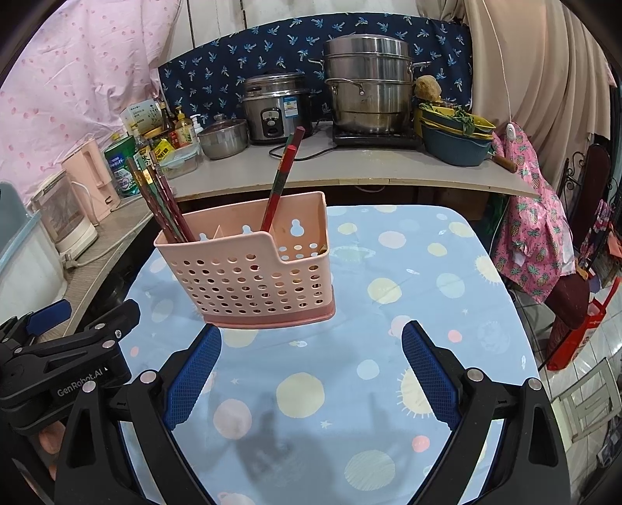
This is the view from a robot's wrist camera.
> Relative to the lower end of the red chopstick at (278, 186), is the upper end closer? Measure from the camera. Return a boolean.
true
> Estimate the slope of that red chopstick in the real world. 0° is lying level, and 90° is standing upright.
63 degrees
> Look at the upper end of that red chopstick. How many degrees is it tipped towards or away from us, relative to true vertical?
12 degrees towards
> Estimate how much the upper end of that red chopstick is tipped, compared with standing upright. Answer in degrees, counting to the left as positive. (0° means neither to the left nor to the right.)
-25
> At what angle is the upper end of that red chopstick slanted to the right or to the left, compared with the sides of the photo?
18 degrees right
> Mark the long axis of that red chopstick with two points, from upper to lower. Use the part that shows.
(293, 142) and (264, 231)
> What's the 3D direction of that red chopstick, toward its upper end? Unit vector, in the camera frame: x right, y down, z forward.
x=0.34, y=-0.64, z=-0.69
